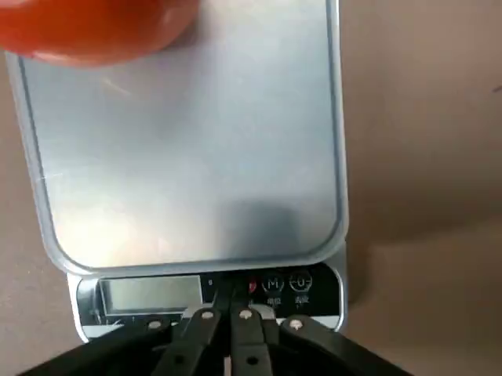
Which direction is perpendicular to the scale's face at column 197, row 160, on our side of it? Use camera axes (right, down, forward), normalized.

x=-0.03, y=0.13, z=-0.99

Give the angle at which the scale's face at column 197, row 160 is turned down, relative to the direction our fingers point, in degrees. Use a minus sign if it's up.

1

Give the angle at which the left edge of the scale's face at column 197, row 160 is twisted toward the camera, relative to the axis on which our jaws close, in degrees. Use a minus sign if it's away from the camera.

-1

